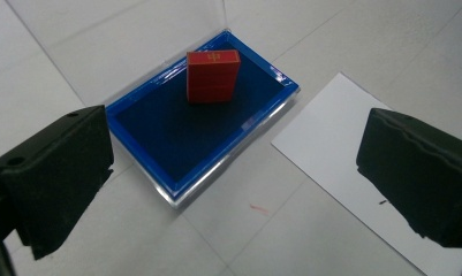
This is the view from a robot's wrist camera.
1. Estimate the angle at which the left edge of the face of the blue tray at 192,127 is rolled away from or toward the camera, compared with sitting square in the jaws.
Toward by 5°
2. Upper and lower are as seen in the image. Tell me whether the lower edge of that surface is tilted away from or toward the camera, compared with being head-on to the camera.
Toward
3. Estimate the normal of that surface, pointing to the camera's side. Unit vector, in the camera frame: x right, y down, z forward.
(0.14, -0.45, -0.88)
